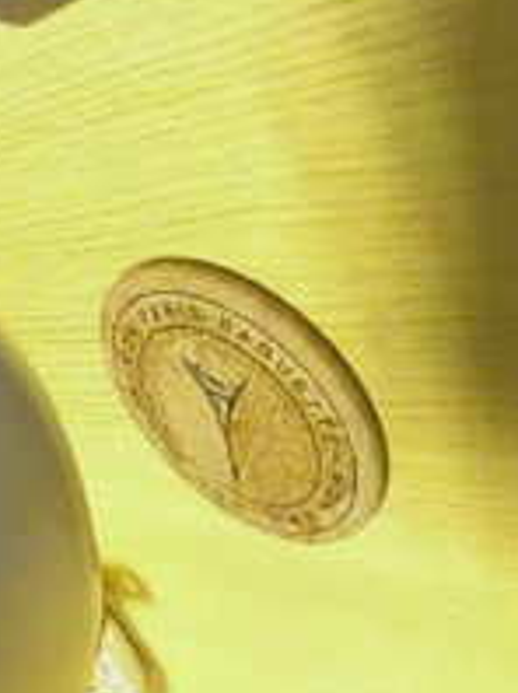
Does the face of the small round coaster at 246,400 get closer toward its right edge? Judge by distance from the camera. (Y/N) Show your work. Normal (right, down, forward): [-0.53, 0.59, -0.61]
Result: Y
